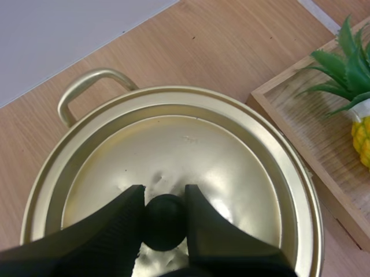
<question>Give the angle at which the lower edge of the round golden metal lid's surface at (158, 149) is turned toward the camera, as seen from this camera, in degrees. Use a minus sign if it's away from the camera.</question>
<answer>9</answer>
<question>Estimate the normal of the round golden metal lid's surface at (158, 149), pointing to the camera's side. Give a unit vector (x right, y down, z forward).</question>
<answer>[-0.06, -0.21, -0.98]</answer>
